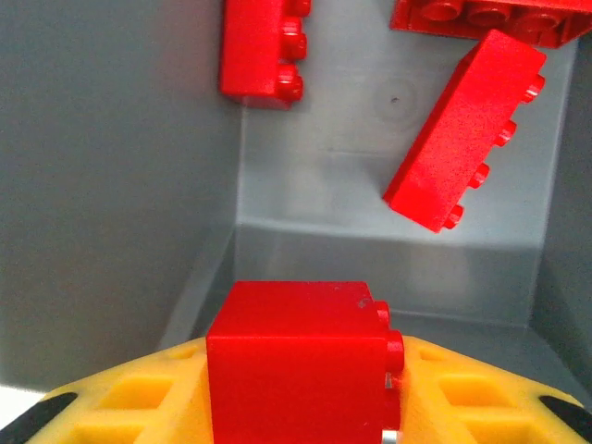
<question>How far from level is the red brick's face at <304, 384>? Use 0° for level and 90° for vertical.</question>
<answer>7°</answer>
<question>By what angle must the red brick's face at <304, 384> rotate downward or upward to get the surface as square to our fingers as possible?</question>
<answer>Turn it 17° down</answer>
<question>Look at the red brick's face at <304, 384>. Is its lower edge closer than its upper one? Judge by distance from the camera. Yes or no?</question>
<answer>No</answer>
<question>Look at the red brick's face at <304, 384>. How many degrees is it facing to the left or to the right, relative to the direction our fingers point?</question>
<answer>0°</answer>
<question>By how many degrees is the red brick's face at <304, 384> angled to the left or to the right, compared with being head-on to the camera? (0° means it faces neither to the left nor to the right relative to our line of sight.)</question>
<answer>0°</answer>
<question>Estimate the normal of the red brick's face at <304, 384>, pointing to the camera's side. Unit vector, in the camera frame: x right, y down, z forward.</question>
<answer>(-0.03, 0.14, -0.99)</answer>
